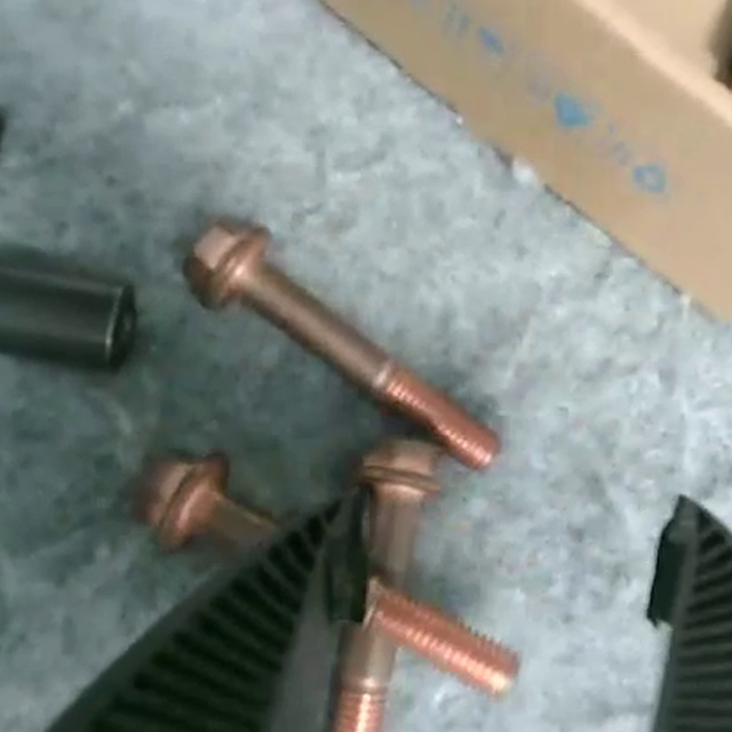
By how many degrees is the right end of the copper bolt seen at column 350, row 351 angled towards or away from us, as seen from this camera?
towards by 4 degrees
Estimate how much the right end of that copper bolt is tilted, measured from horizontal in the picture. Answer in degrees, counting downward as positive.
36
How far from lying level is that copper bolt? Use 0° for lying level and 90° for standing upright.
2 degrees
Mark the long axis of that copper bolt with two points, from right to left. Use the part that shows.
column 495, row 456 and column 198, row 241
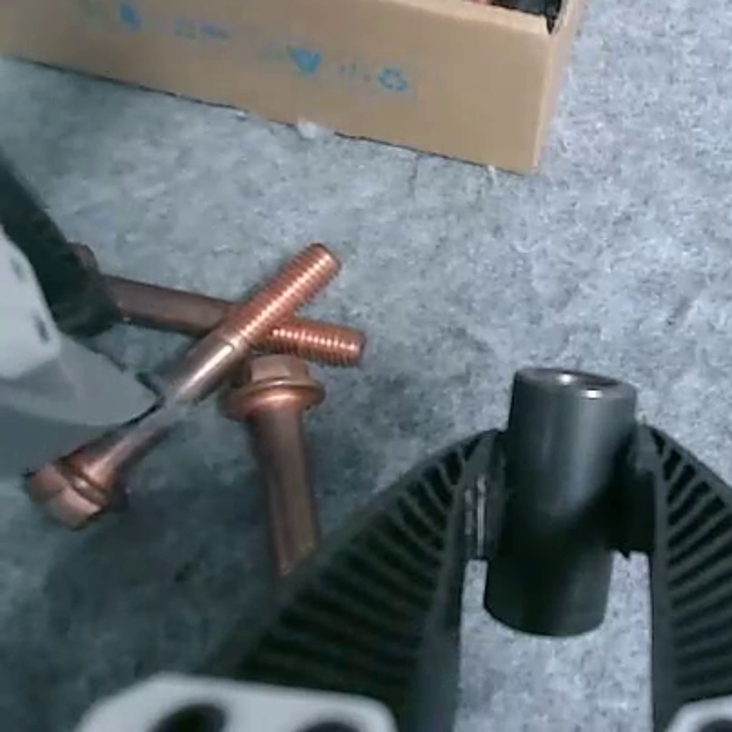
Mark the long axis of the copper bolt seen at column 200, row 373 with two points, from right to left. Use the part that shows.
column 327, row 249 and column 54, row 517
